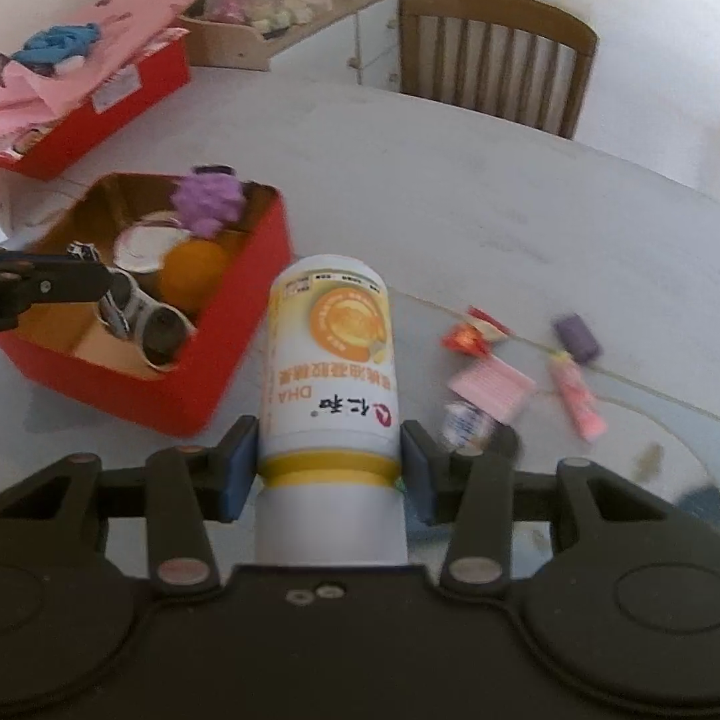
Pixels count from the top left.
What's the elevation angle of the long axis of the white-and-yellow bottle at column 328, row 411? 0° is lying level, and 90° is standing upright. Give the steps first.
Ends: lower column 328, row 567; upper column 328, row 254
Axis, upper to lower (right, down, forward): [0.04, 0.85, -0.52]
Up: [-0.03, -0.56, -0.83]
Result: 3 degrees
